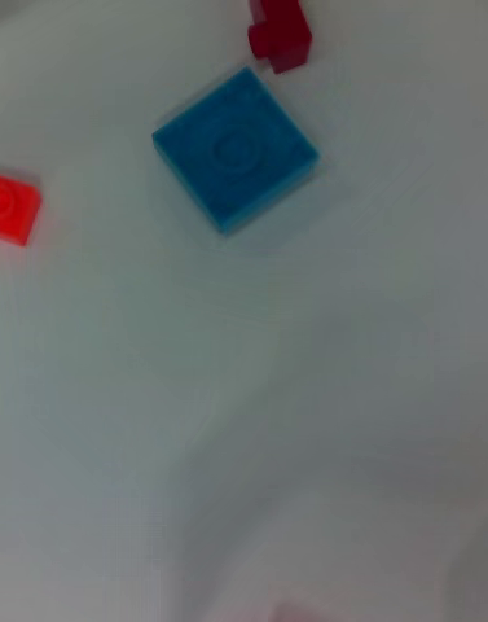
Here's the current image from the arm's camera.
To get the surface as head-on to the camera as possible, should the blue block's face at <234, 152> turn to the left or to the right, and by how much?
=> turn it 3 deg left
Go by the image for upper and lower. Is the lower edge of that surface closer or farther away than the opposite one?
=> closer
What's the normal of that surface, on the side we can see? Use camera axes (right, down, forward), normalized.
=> [0.07, -0.14, -0.99]
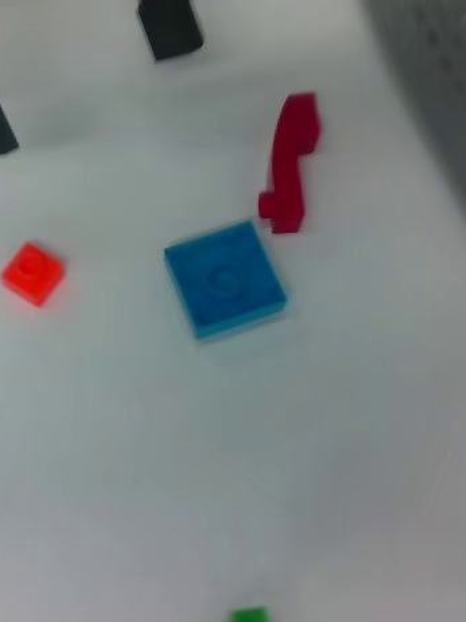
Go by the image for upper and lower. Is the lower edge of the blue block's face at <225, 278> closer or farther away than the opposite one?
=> closer
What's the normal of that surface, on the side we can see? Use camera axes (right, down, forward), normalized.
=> [0.09, -0.32, -0.94]
